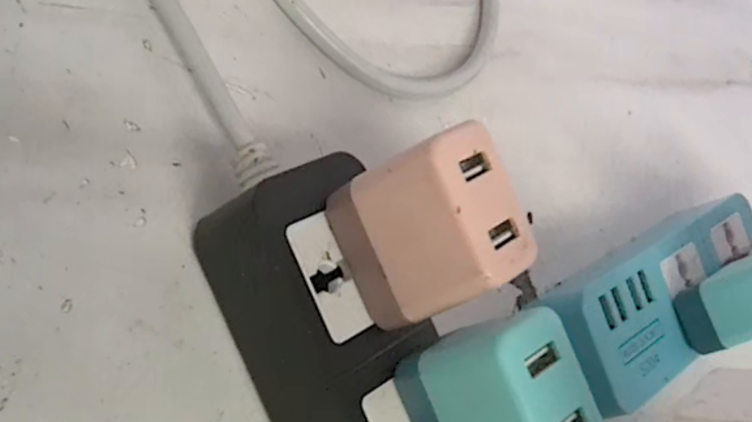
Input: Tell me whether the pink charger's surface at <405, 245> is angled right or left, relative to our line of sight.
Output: left
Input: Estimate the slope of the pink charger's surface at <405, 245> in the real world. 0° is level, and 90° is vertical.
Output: 89 degrees
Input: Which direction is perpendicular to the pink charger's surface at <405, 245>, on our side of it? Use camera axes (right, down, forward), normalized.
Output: (-0.64, 0.26, -0.72)
